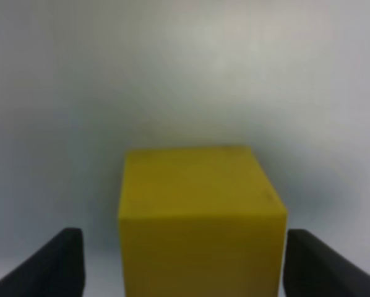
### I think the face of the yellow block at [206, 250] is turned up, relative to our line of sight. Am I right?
no

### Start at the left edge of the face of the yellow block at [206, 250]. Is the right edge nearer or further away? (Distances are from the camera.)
further away

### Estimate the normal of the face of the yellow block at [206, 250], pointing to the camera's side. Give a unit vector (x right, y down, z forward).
[0.07, 0.37, -0.93]

